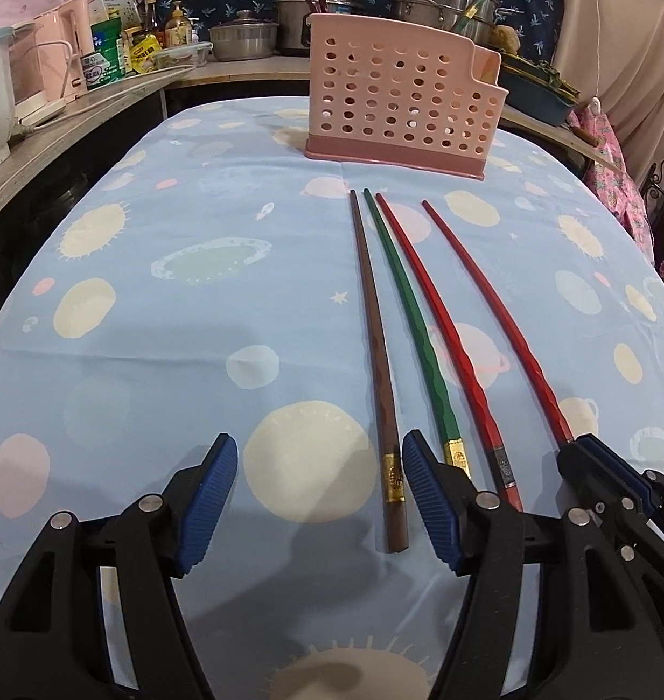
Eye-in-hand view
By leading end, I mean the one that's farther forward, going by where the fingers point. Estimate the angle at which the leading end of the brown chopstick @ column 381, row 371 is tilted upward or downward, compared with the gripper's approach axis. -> 41 degrees up.
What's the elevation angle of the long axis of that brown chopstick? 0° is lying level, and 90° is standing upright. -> 0 degrees.
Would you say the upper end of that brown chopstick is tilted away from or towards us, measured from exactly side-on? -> Away.
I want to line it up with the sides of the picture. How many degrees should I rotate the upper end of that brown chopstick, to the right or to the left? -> Turn it 7 degrees right.
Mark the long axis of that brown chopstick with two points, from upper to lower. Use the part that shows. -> column 351, row 191 and column 397, row 552
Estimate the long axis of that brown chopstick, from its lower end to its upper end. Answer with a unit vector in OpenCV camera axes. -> (-0.04, -0.84, 0.55)
